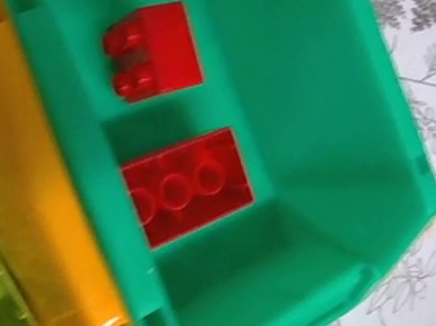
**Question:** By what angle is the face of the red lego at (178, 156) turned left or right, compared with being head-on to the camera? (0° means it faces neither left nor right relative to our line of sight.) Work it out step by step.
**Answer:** Normal (right, down, forward): (0.52, -0.03, -0.85)
Result: 28 deg right

